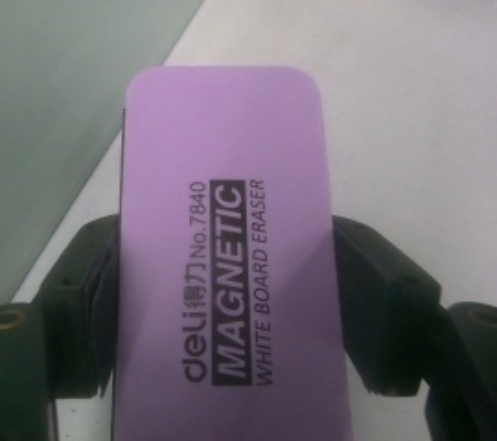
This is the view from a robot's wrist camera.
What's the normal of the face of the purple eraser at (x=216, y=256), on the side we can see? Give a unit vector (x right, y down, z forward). (0.19, -0.23, -0.95)
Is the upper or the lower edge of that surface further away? The upper edge
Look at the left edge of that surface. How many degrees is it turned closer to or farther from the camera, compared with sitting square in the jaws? Closer to the camera by 2 degrees
